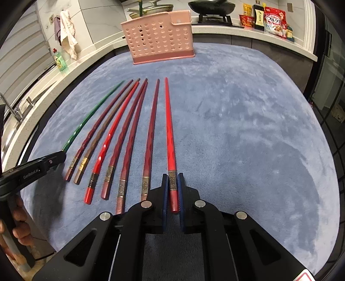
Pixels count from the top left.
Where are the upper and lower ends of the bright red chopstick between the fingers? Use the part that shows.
<166, 77> and <174, 213>
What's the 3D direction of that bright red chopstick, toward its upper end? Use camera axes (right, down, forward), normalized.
x=-0.06, y=-0.78, z=0.62
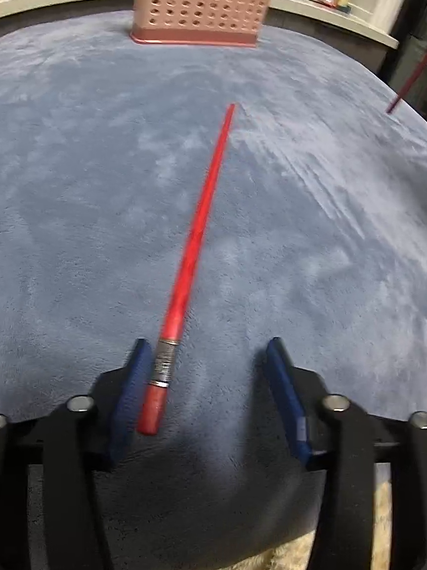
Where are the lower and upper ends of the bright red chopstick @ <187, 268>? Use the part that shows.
<146, 434> and <233, 103>
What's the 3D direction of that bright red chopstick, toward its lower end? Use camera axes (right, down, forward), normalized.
x=-0.17, y=0.85, z=-0.49
